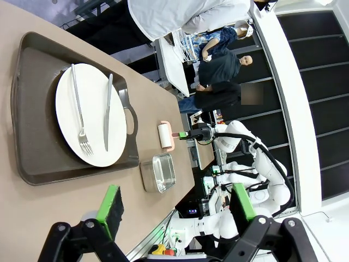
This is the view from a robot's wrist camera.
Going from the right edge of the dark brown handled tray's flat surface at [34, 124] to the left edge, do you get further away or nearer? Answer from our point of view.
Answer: nearer
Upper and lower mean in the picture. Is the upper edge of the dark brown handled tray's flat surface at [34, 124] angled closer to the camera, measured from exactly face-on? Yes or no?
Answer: no
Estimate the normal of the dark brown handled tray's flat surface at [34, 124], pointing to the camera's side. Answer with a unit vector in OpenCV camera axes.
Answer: x=0.91, y=-0.21, z=-0.37
